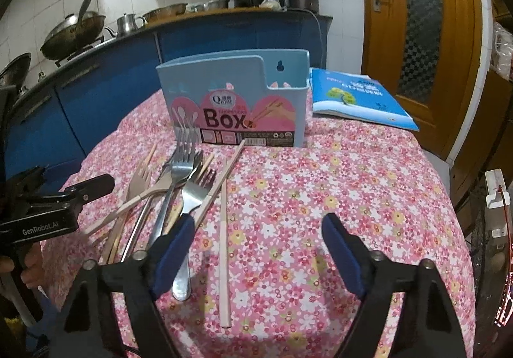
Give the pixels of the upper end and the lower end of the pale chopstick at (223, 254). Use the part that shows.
(224, 178) and (226, 327)
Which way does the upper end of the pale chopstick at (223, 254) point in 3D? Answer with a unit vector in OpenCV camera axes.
(-0.09, -0.72, 0.68)
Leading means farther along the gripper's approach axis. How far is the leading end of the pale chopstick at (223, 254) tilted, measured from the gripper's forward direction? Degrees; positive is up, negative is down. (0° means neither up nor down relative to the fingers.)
28
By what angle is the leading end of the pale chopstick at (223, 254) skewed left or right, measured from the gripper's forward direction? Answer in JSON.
{"direction": "left", "degrees": 6}
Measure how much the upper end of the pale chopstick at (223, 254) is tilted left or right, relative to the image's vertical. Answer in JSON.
{"direction": "left", "degrees": 1}
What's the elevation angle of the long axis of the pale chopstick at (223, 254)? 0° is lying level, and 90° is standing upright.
1 deg
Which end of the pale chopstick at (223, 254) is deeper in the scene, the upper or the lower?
Upper
